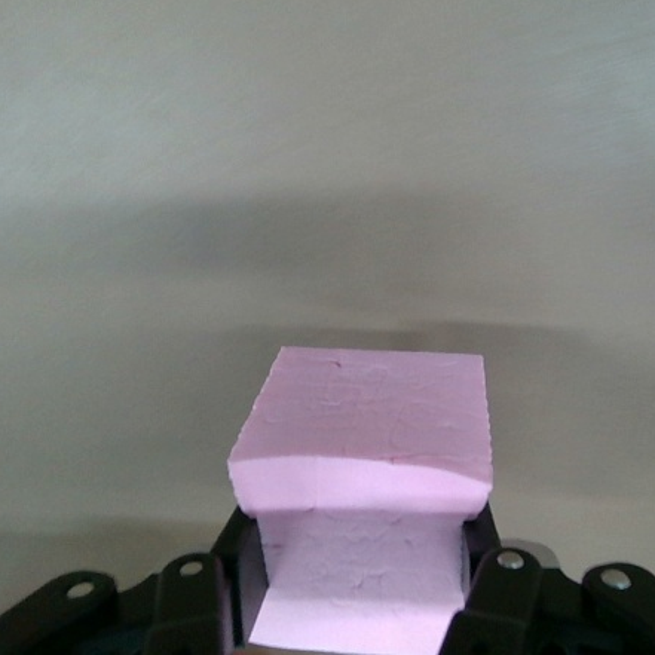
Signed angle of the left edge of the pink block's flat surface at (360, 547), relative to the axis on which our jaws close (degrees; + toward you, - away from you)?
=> -3
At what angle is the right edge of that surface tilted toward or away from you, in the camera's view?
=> Toward by 7°
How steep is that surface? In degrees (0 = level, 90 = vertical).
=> 7°
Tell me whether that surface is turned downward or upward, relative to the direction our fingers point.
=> Down
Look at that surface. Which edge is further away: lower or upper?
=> Lower
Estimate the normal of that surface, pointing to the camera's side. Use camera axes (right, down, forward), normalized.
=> x=-0.15, y=0.38, z=-0.91
